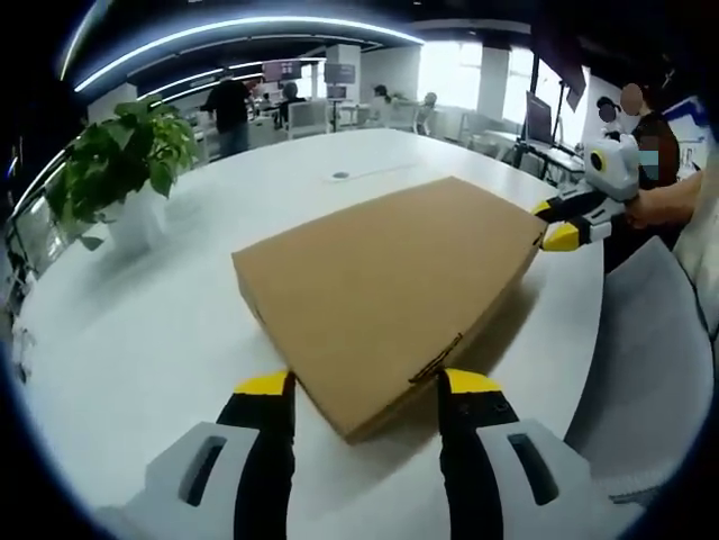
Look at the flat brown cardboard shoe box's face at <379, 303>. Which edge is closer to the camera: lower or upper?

the lower edge

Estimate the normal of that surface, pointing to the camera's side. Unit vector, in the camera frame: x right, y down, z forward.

(0.00, -0.73, -0.68)

